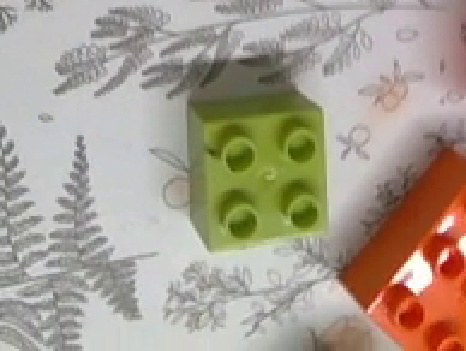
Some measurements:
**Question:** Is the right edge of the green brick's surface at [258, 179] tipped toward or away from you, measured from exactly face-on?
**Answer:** away

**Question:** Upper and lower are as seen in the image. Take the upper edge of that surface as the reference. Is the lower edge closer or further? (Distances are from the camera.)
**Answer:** further

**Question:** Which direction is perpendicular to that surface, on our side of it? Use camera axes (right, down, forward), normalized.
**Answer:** x=0.25, y=0.28, z=-0.93

